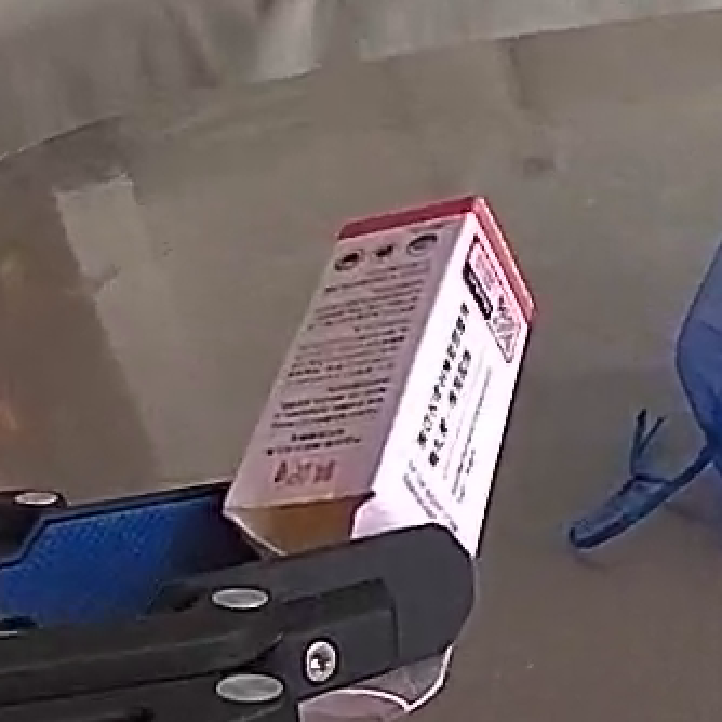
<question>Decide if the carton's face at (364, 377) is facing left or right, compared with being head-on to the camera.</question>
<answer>Left.</answer>
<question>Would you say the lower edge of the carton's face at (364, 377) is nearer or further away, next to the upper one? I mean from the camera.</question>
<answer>Nearer.</answer>
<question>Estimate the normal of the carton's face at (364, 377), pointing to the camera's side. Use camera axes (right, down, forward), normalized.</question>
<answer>[-0.43, -0.70, -0.57]</answer>
